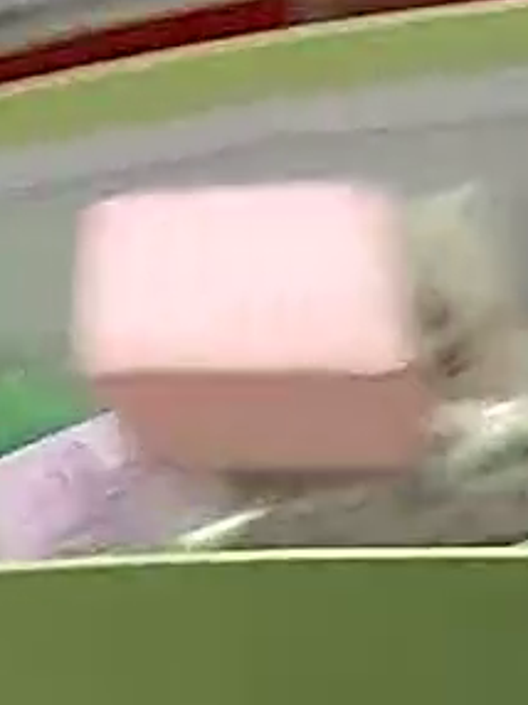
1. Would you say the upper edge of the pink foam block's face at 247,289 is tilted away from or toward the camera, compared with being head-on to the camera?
Away.
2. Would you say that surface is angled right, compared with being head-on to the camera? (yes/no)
No.
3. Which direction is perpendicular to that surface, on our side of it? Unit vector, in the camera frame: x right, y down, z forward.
(-0.20, -0.77, -0.61)
